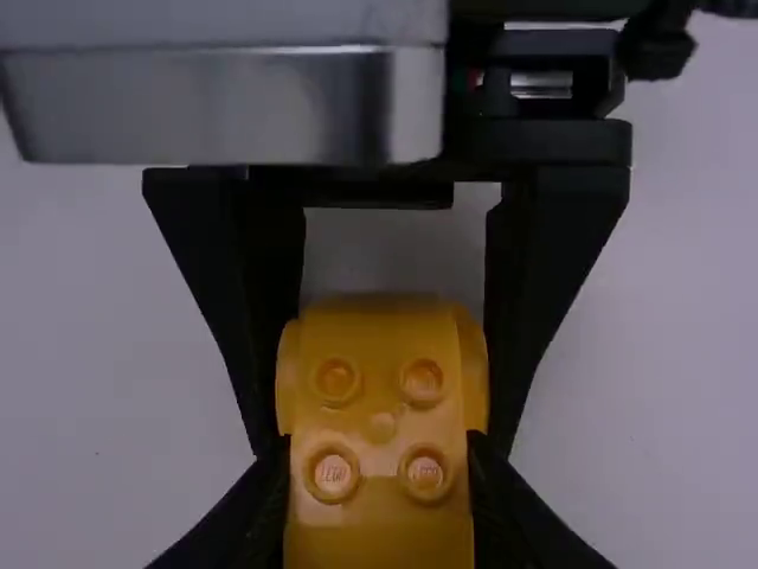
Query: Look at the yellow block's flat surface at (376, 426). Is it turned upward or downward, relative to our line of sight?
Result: up
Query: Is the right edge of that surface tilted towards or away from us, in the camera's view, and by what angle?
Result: towards by 1 deg
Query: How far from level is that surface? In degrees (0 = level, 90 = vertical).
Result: 5 deg
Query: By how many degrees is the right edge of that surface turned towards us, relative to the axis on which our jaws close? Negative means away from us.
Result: -1
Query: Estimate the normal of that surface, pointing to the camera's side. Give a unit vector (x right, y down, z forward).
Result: [-0.01, -0.43, -0.90]
